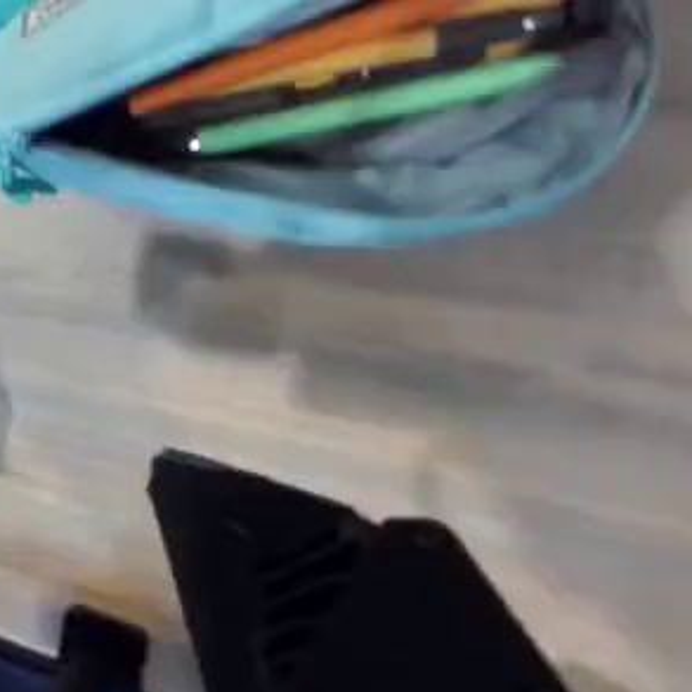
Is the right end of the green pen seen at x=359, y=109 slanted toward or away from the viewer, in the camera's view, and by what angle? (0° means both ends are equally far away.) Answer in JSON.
{"direction": "toward", "degrees": 1}
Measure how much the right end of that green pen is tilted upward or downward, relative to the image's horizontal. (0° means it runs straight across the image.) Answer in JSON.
{"direction": "up", "degrees": 12}
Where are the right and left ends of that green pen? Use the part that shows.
x=563, y=66 and x=187, y=146
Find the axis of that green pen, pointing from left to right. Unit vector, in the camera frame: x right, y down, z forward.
(0.99, -0.09, -0.05)
